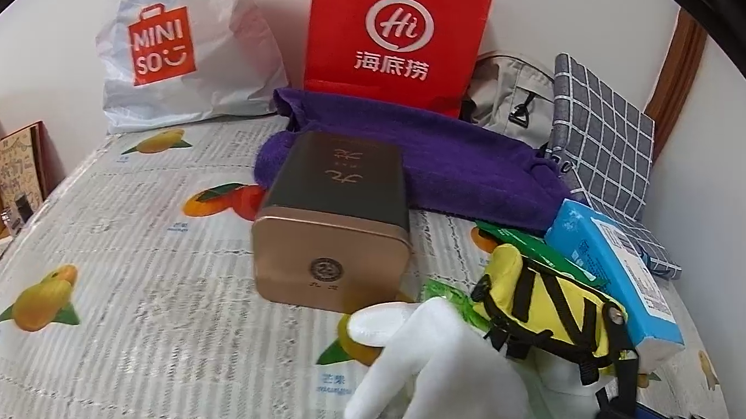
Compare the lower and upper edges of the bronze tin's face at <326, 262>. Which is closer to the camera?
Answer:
upper
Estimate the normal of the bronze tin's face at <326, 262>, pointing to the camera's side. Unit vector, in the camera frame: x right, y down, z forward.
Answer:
[-0.01, 0.52, -0.85]
